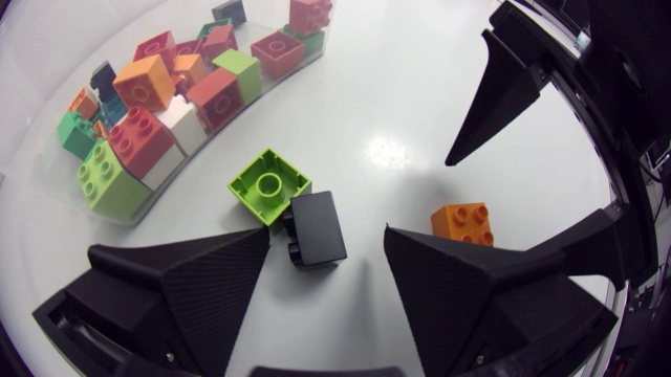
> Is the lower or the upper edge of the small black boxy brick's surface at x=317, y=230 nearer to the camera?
Lower.
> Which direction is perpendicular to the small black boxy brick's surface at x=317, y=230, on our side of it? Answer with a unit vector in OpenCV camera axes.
[0.13, -0.39, -0.91]
